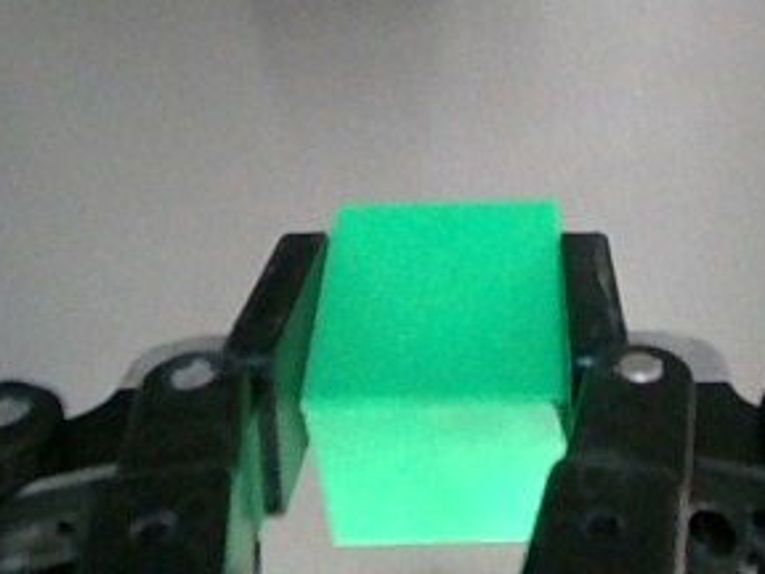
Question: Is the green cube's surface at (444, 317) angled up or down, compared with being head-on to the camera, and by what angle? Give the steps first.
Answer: Normal (right, down, forward): x=-0.10, y=-0.64, z=-0.76
Result: 38 degrees up

